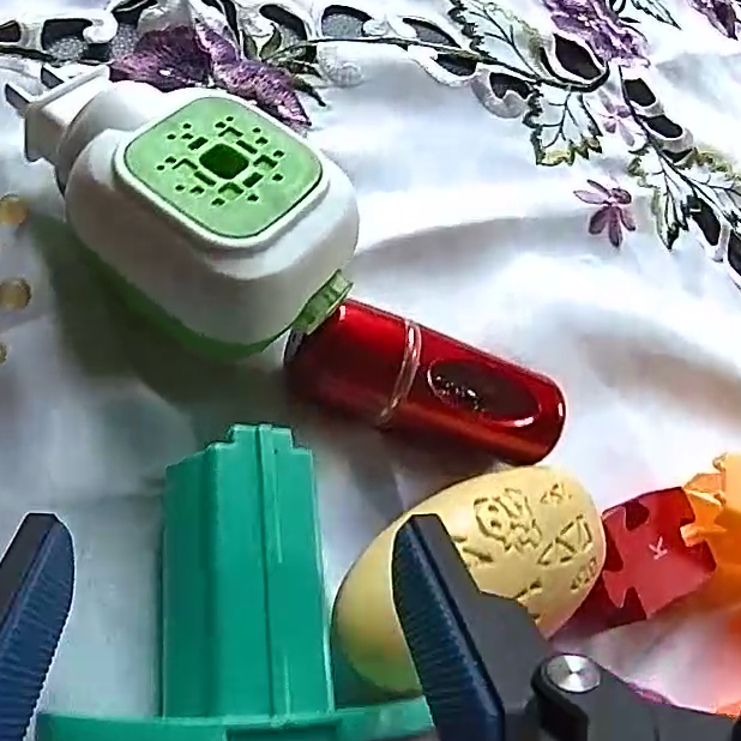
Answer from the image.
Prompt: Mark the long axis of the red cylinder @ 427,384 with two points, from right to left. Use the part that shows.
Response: 563,430 and 290,339

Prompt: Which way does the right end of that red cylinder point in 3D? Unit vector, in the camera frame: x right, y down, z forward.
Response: (0.90, 0.30, 0.31)

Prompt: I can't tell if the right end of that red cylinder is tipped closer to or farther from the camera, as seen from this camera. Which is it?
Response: Farther from the camera

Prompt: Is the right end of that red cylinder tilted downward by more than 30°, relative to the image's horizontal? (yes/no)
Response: No

